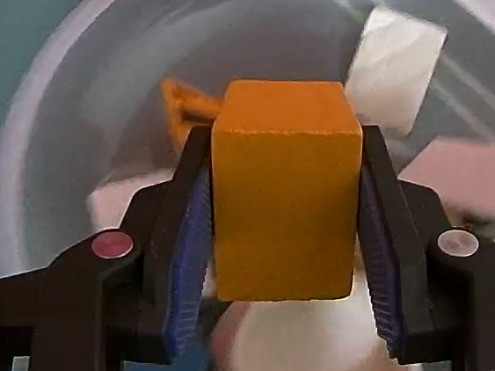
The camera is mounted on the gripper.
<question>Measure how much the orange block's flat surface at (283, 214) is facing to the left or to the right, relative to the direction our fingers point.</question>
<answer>0 degrees</answer>
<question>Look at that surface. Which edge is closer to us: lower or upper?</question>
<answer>The upper edge</answer>
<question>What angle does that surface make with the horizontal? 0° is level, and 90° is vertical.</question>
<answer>51 degrees</answer>
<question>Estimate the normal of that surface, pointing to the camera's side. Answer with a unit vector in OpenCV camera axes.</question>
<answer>x=-0.07, y=0.46, z=-0.89</answer>
